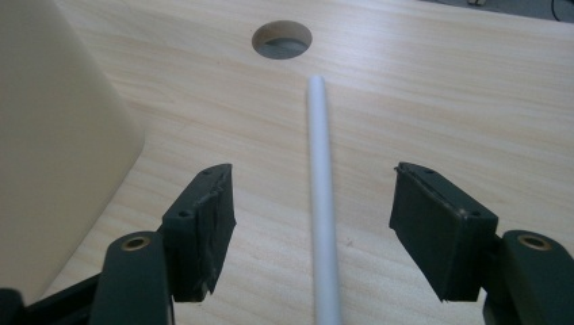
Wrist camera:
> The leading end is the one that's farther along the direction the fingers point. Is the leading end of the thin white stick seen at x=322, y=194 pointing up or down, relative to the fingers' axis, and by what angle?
Up by 44 degrees.
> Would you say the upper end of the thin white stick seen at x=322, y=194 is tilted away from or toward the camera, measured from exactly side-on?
Away.
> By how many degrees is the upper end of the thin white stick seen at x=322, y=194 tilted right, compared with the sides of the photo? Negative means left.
-3
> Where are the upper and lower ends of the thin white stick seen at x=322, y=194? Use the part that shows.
x=316, y=76 and x=327, y=324
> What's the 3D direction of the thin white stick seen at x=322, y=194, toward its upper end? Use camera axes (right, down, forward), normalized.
(0.01, -0.88, 0.47)
